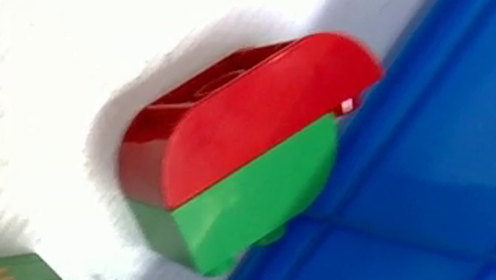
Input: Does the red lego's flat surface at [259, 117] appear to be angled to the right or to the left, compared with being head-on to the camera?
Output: Right.
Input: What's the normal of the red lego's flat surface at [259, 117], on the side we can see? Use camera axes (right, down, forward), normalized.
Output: (0.50, 0.02, -0.87)
